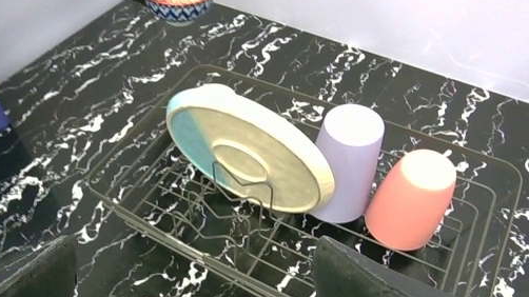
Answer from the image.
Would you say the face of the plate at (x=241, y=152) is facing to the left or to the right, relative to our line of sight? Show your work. Normal (right, down, forward): x=-0.45, y=0.76, z=-0.47
Result: to the left
